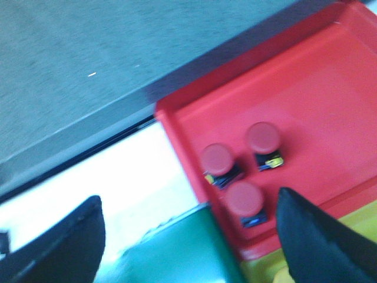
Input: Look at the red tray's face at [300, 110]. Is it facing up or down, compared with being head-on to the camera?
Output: Up
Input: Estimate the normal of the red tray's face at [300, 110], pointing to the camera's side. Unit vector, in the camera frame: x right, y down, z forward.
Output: (-0.26, -0.37, -0.89)
